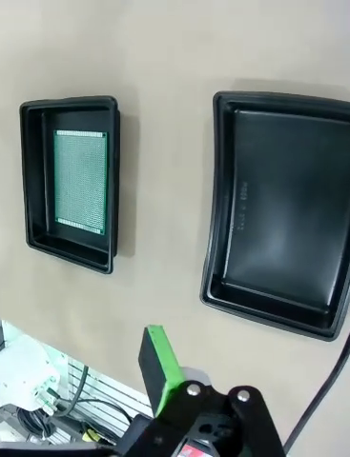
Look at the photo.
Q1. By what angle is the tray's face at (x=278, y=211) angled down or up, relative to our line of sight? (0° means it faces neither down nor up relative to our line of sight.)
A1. Down by 11 degrees.

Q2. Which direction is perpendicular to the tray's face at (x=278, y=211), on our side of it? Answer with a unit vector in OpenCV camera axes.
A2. [-0.40, 0.24, -0.89]

